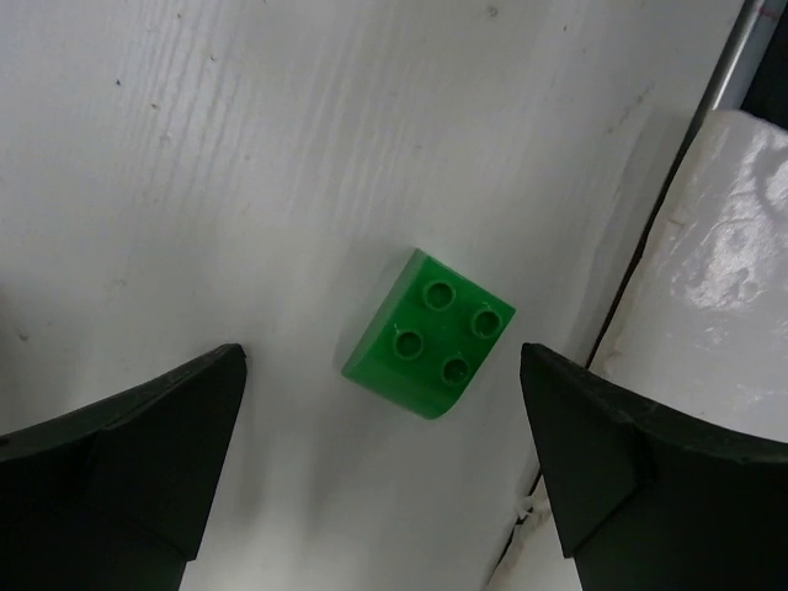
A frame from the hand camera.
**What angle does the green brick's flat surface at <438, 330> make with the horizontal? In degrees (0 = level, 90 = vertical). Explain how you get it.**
Normal (right, down, forward): x=0.07, y=0.20, z=-0.98
Up: x=0.11, y=0.21, z=-0.97
Result: 2 degrees

